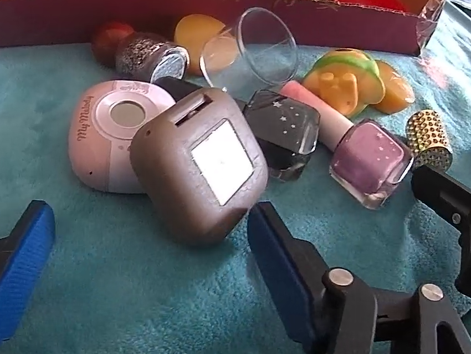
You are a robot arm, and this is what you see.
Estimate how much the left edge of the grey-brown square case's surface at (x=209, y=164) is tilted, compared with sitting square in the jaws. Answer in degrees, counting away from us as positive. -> -30
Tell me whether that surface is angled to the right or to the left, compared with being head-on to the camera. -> Right.
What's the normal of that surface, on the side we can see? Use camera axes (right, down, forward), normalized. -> [0.70, -0.11, -0.70]
